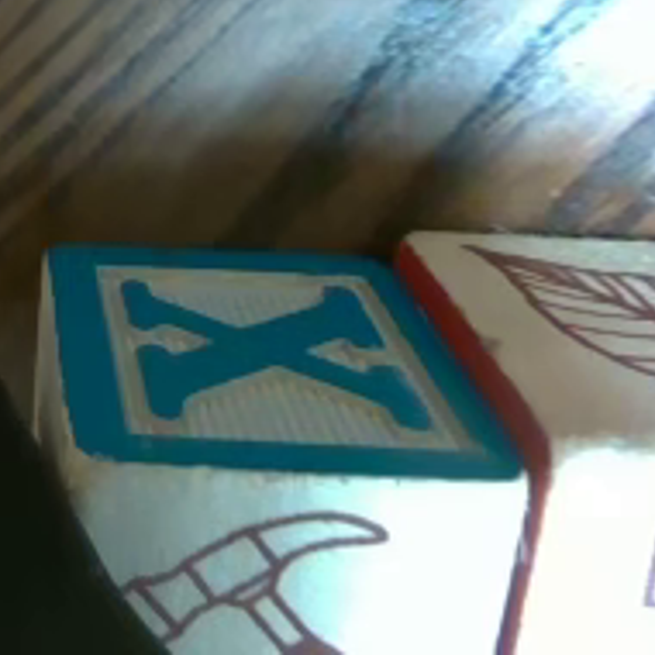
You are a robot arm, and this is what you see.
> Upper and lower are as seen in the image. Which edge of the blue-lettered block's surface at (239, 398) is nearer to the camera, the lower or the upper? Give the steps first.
Normal (right, down, forward): (0.18, -0.84, -0.51)
Result: Lower.
